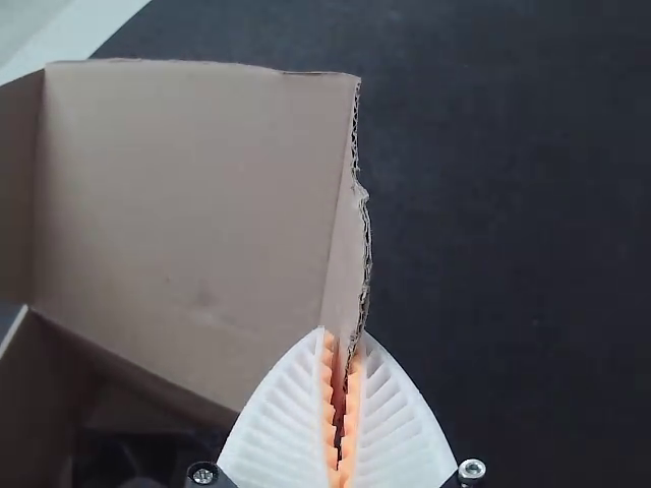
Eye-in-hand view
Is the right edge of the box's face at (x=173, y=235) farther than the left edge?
no
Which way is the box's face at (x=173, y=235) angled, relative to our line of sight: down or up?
down
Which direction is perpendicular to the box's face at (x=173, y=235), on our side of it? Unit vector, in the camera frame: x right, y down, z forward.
x=-0.37, y=0.14, z=-0.92
